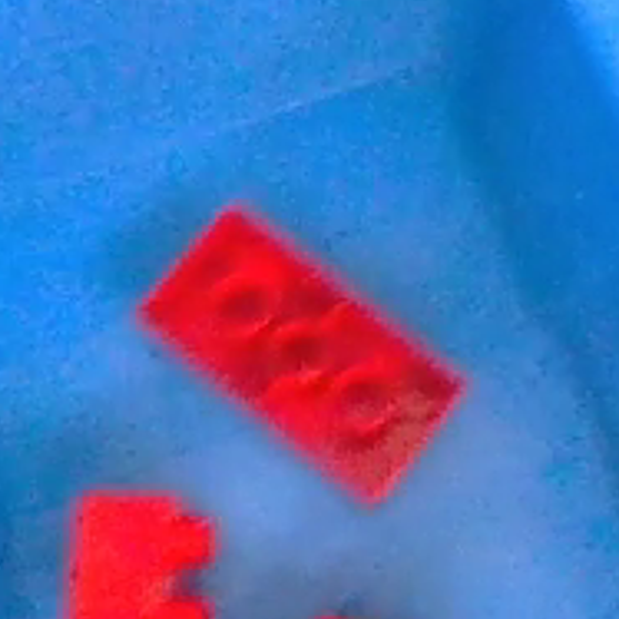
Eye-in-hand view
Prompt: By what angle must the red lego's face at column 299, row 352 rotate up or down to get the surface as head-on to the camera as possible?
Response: turn it 7 degrees down

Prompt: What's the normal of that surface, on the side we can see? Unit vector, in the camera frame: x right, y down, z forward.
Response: (-0.04, -0.16, -0.99)

